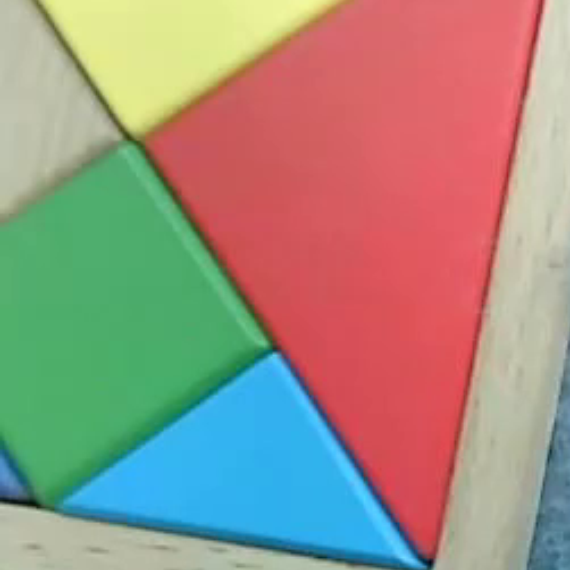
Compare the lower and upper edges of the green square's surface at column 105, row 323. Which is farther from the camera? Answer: The upper edge
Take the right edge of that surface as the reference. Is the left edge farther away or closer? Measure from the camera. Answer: Farther away
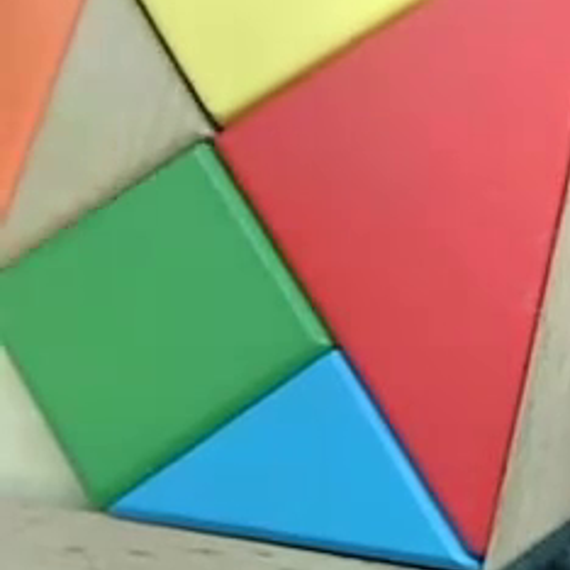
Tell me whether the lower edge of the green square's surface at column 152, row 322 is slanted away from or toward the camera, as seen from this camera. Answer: Toward the camera
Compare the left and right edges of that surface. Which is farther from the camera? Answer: The left edge
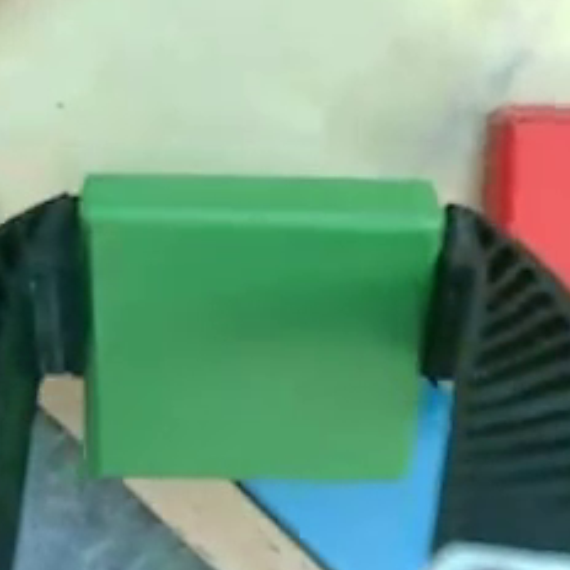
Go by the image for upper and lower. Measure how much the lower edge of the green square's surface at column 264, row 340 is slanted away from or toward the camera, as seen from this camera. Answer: Away from the camera by 36 degrees
